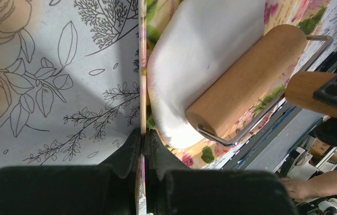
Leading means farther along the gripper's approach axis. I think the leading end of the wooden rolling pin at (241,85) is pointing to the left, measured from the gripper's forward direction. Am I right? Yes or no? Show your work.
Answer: Ends: right (299,29); left (196,129)
Axis, left to right (right, down, forward): x=0.72, y=-0.68, z=0.15
Fingers: x=-0.07, y=-0.76, z=0.65
Result: No.
